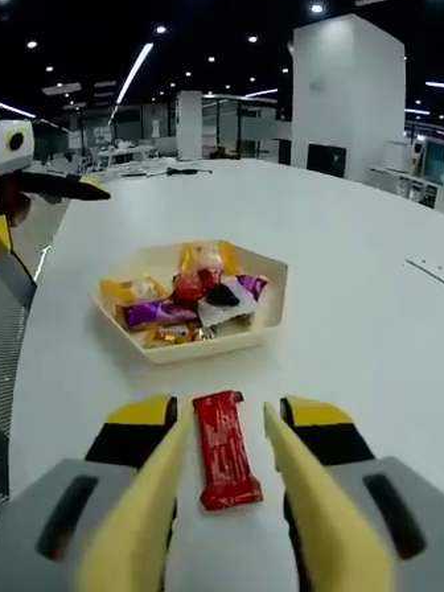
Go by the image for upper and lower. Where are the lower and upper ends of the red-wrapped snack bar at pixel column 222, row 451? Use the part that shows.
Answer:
column 233, row 508 and column 213, row 392
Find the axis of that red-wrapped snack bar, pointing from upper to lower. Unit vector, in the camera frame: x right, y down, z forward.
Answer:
[0.13, 0.58, -0.80]
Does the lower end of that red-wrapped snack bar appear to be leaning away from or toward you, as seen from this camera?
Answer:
toward me
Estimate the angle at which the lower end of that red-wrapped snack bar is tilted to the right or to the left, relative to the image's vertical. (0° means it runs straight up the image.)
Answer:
to the right by 9°
